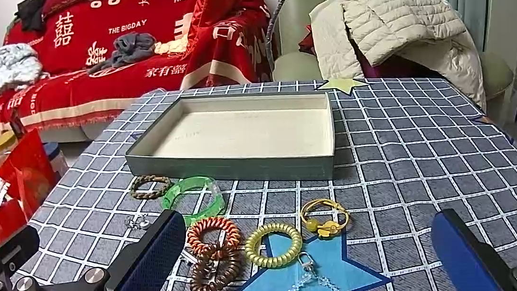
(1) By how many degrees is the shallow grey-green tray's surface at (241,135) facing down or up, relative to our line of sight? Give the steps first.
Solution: Normal (right, down, forward): [-0.11, -0.85, -0.52]
Result: 61 degrees up.
